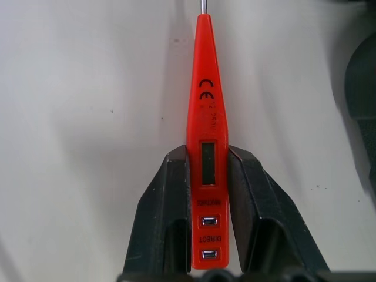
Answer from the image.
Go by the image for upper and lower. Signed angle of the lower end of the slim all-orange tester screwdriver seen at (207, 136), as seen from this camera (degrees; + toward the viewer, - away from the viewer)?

-1

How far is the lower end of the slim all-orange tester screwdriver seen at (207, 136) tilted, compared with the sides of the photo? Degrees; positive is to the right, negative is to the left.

1

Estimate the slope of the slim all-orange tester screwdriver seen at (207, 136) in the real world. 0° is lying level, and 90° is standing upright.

3 degrees

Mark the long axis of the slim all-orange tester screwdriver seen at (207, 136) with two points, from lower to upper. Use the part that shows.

(210, 269) and (205, 0)

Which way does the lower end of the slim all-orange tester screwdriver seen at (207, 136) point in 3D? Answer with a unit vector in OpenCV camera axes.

(0.02, 1.00, 0.03)

